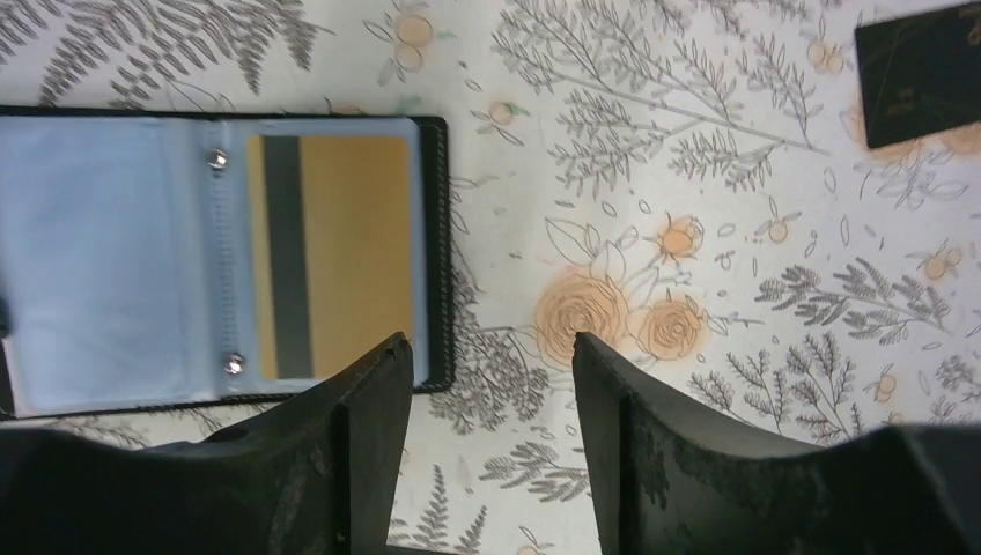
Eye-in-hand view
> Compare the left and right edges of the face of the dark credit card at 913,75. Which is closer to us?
Left
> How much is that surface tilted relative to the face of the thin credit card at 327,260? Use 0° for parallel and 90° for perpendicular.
1°
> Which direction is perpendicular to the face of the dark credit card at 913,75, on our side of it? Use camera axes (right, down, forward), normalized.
[0.17, 0.11, -0.98]
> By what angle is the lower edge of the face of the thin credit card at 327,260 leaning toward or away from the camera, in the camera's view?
Away by 4°
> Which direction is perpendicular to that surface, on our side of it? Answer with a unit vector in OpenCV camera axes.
[0.15, 0.10, -0.98]
